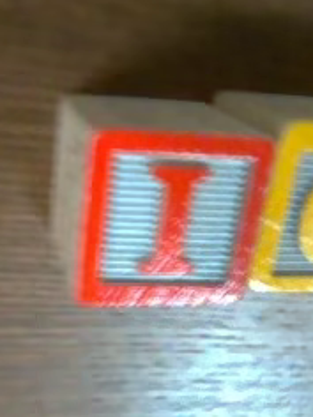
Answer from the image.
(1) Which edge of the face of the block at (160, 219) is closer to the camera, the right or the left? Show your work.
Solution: Normal (right, down, forward): x=0.28, y=0.34, z=-0.90
Result: the left edge
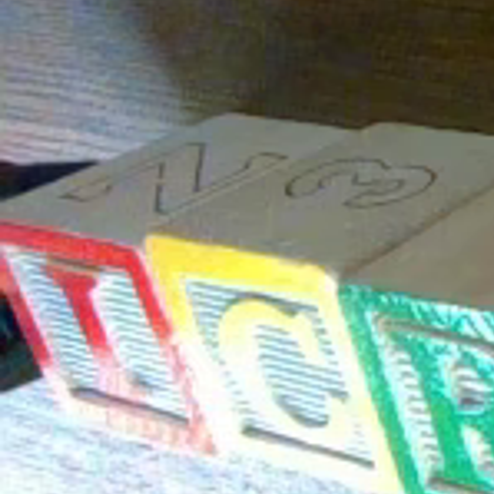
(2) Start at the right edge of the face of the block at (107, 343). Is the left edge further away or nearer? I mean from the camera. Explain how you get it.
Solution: Normal (right, down, forward): x=-0.77, y=0.46, z=-0.44
Result: further away
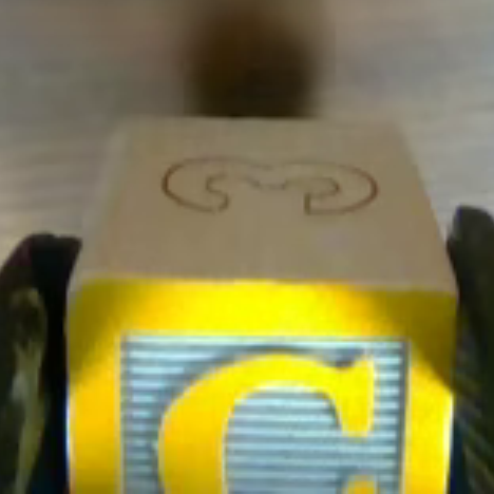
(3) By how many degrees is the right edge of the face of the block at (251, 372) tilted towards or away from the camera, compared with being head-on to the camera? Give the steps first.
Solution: Normal (right, down, forward): x=0.00, y=0.49, z=-0.87
Result: 0 degrees
